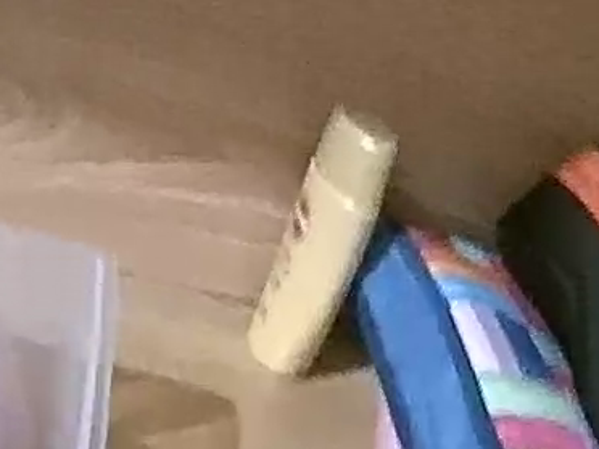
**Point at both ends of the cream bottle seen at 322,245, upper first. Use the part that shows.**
371,117 and 267,371

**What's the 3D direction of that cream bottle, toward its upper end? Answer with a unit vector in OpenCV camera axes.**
(0.36, -0.84, -0.40)

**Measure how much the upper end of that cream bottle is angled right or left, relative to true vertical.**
1 degree right

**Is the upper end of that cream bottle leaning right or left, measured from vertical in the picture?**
right

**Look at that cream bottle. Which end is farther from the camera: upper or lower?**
the lower end

